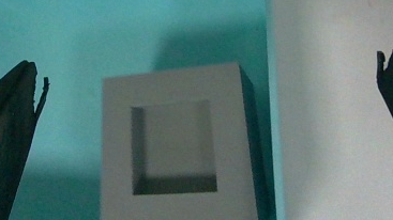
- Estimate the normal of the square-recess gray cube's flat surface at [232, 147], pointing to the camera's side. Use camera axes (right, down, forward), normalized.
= (-0.24, -0.14, -0.96)
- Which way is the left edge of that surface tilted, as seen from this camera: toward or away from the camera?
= Away.
